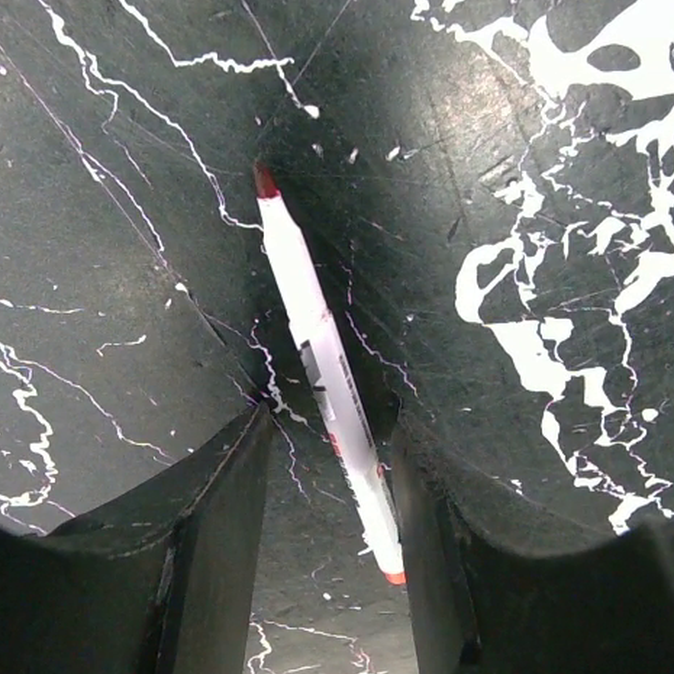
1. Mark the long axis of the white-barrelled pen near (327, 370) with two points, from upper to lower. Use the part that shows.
(258, 163) and (399, 583)
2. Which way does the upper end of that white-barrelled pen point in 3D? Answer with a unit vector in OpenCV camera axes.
(-0.26, -0.82, -0.51)
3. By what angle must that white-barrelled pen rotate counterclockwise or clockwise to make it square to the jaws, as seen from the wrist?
Turn it 16 degrees clockwise
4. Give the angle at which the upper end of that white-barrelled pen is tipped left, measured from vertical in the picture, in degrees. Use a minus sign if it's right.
19
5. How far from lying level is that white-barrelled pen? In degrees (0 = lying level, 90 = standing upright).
3 degrees
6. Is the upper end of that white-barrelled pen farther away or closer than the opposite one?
Closer
